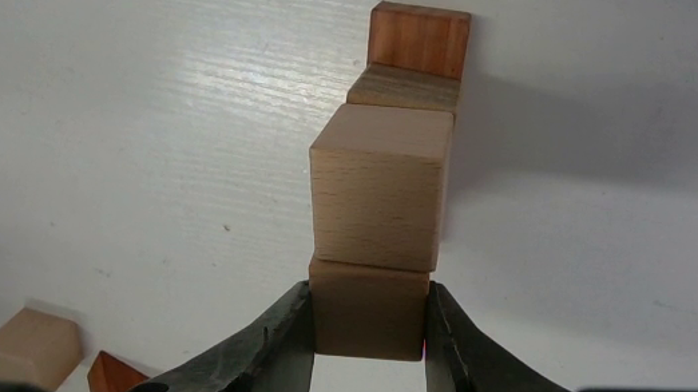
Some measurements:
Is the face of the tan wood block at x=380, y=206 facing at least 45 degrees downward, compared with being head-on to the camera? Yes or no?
No

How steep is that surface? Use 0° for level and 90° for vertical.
2 degrees

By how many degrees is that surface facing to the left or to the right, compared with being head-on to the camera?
10 degrees left

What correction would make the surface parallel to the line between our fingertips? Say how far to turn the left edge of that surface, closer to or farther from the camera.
Turn it 7 degrees closer to the camera

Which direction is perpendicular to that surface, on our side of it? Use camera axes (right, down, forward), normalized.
x=-0.20, y=0.45, z=-0.87

